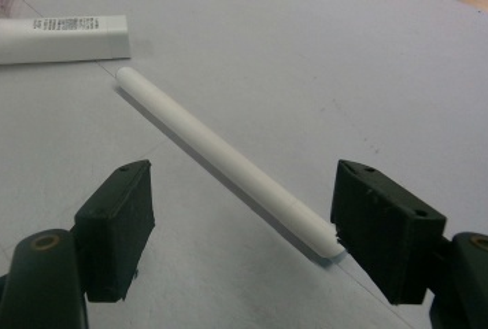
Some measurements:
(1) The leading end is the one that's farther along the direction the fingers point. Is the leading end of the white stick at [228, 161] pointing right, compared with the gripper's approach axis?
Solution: No.
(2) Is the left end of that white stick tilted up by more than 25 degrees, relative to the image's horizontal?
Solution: Yes.
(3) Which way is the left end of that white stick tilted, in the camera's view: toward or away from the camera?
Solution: Away.
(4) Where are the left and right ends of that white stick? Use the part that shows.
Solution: [117, 71] and [341, 252]
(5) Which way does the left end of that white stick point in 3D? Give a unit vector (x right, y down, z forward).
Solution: (-0.75, -0.60, 0.29)
